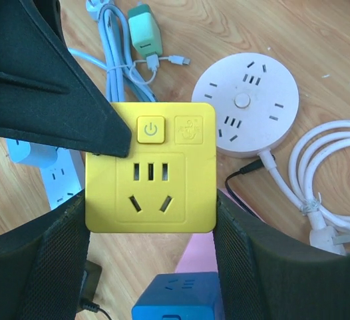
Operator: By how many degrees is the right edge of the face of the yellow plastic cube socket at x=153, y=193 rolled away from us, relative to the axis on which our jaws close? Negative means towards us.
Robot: 0
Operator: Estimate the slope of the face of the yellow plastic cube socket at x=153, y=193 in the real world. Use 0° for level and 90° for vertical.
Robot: 19°.
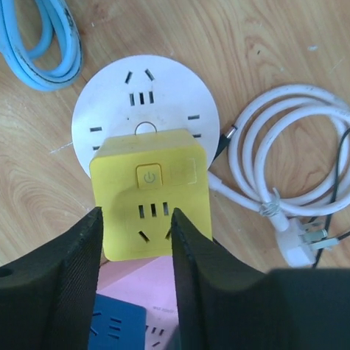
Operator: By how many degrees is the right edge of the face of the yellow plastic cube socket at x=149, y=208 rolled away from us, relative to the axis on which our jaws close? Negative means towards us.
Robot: 2
